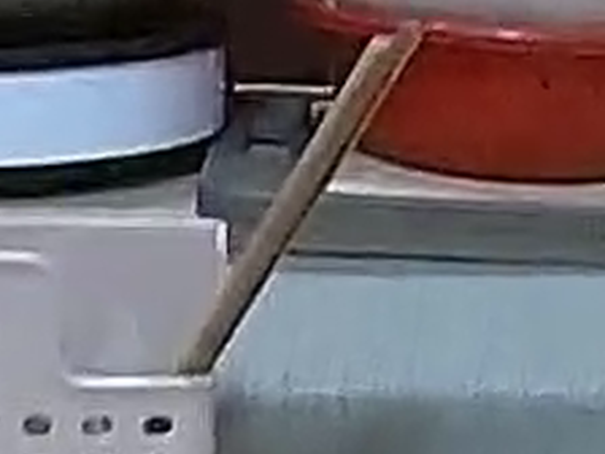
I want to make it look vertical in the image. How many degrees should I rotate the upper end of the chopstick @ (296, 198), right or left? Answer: Turn it left by 32°
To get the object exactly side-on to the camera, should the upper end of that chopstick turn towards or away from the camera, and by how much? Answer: Turn it away from the camera by 30°
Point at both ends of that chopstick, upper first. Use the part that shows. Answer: (407, 18) and (183, 378)
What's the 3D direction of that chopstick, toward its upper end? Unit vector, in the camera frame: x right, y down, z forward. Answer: (0.47, -0.73, -0.50)
